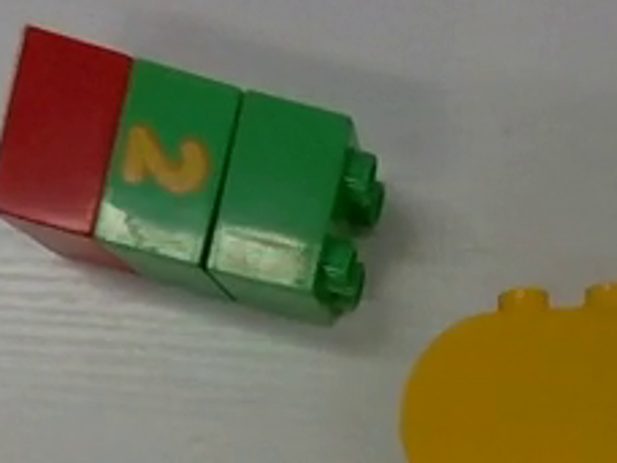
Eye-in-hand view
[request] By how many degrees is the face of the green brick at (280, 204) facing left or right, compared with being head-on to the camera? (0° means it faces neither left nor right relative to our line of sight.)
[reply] left by 9°
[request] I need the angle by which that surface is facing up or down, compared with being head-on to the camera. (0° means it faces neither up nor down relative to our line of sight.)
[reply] up by 16°
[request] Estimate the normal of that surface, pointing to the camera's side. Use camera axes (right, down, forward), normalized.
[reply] [-0.13, -0.25, -0.96]
